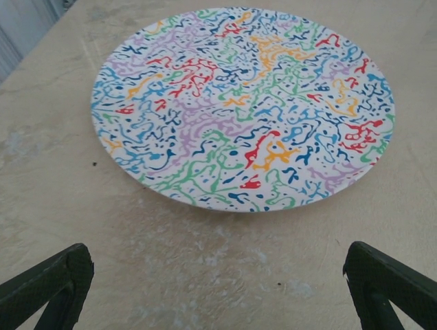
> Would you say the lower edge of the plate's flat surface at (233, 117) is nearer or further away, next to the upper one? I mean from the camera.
Nearer.
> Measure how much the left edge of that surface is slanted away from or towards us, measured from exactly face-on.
3° towards us.
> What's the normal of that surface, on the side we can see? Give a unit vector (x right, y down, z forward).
x=0.00, y=-0.57, z=-0.82
